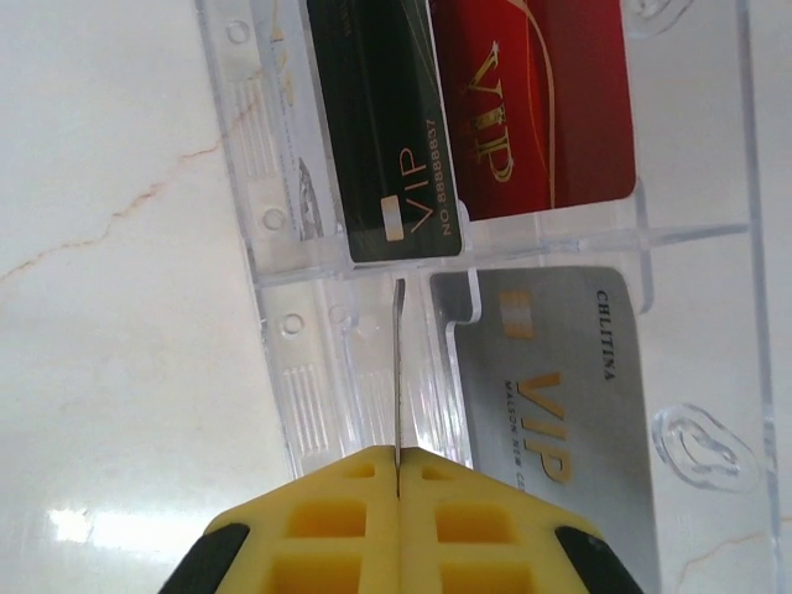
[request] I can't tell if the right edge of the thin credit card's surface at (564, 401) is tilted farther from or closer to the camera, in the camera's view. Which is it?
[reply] Closer.
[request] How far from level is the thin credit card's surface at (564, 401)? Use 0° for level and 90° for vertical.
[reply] 63°.
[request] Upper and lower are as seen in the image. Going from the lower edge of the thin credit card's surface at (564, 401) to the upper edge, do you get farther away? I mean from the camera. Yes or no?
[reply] No.
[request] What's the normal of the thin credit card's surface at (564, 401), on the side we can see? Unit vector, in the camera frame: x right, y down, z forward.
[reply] [-0.78, 0.23, -0.58]
